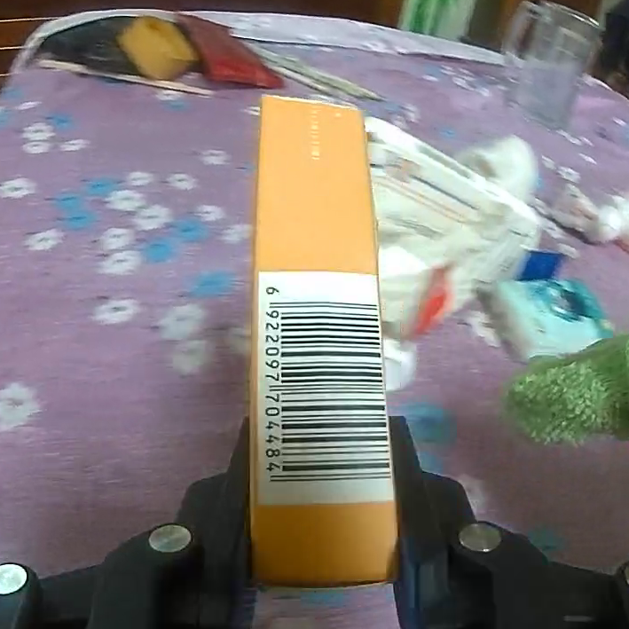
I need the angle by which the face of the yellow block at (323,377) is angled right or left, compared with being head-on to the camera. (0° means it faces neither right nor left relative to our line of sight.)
5° right
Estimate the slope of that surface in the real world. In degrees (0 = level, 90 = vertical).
22°
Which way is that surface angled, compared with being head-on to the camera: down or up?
up
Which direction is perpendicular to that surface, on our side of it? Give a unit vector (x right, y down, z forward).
(0.06, -0.42, -0.91)
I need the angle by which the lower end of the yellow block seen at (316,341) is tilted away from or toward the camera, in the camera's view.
27° toward
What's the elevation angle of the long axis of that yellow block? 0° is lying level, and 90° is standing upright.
21°
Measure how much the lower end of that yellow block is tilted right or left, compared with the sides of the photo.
1° right
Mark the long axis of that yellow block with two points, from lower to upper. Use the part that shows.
(321,586) and (313,95)
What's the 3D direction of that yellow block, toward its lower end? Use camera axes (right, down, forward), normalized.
(0.01, 0.91, -0.42)
